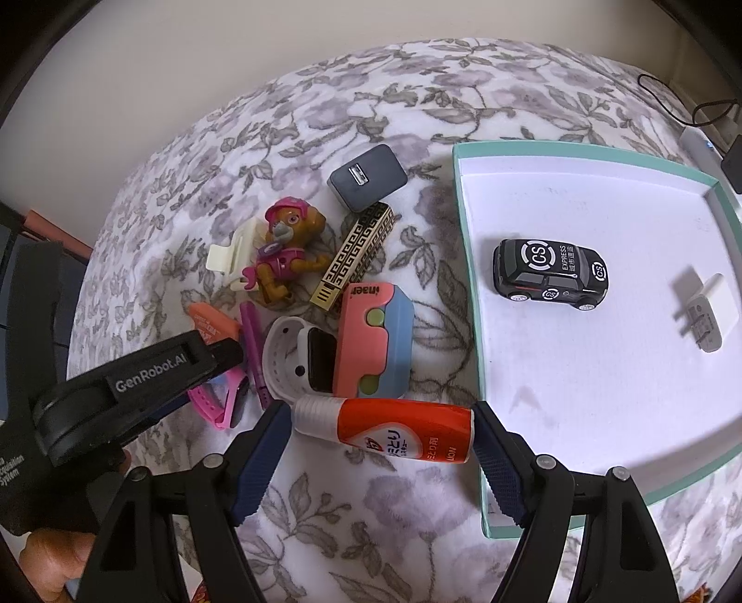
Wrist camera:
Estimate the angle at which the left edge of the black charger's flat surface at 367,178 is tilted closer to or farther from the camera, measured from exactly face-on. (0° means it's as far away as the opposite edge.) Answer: Closer by 13 deg.
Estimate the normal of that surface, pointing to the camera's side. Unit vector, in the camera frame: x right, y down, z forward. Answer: [0.23, 0.31, -0.92]
